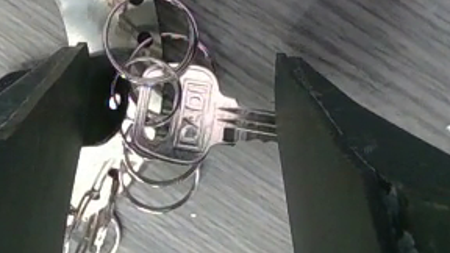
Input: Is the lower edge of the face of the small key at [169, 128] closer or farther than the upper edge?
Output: Farther.
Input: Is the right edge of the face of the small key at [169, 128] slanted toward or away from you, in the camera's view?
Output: Toward.
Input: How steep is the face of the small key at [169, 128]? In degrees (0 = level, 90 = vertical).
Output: 12 degrees.
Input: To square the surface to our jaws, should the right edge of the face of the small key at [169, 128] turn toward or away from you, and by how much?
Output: Turn it away from me by 9 degrees.
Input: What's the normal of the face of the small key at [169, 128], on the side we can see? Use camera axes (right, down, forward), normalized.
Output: [-0.11, 0.68, -0.73]
